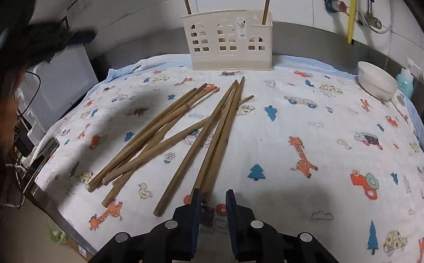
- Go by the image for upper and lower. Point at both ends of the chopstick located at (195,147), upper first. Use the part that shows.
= (237,81) and (155,215)
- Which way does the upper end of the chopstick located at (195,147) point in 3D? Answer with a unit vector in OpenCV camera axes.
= (0.39, -0.66, 0.64)
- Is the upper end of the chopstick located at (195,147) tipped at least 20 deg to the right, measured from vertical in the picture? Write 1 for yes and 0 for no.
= 1
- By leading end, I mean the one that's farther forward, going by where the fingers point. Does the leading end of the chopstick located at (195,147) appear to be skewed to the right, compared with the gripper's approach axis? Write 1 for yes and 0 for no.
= 1
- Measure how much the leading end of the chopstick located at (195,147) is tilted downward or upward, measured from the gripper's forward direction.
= 39 deg up
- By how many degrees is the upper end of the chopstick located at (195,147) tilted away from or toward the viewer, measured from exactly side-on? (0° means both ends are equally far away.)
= 42 deg away
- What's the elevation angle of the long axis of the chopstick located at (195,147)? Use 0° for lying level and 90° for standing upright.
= 2 deg
